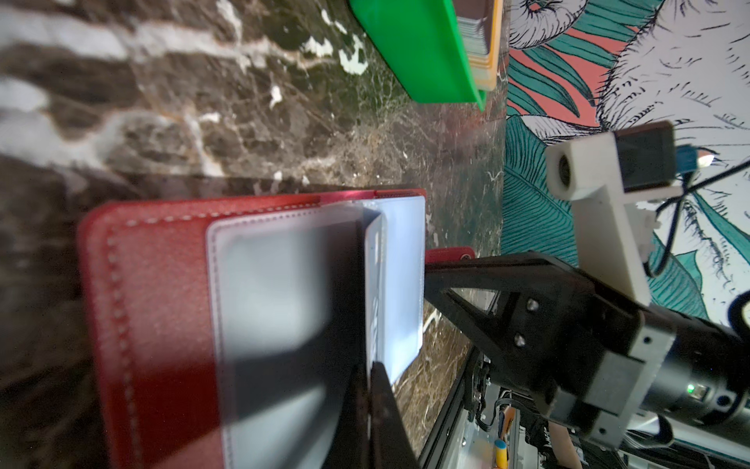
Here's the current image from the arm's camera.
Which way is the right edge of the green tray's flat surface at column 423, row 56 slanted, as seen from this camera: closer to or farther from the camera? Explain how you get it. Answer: Normal (right, down, forward): (-0.30, 0.95, 0.04)
Result: Closer to the camera
